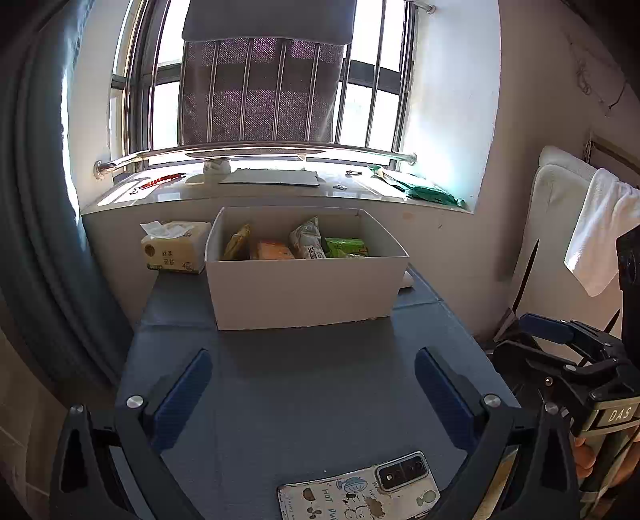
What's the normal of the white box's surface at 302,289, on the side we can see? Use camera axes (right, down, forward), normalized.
(0.23, 0.52, -0.82)
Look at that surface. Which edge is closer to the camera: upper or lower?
upper
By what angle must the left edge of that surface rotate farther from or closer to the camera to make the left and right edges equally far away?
turn it 13 deg farther from the camera
